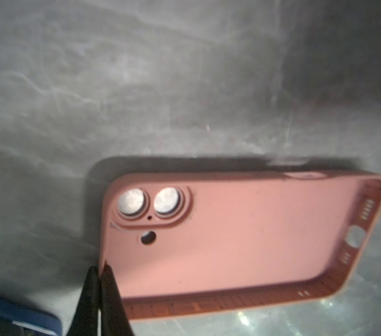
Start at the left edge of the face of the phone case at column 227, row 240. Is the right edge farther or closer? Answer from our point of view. farther
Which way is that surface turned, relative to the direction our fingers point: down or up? up
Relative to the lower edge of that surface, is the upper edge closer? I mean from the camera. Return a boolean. true
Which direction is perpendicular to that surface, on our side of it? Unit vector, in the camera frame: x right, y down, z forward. x=0.50, y=0.30, z=-0.81
